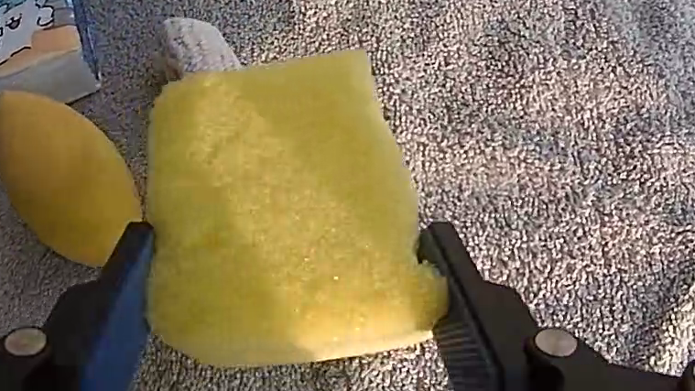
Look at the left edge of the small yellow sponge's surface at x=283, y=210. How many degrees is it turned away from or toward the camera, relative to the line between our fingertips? 9° away from the camera
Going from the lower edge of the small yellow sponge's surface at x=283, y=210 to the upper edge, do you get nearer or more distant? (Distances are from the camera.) more distant
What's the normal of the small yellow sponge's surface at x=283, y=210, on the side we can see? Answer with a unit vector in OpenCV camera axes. x=-0.06, y=-0.44, z=-0.90
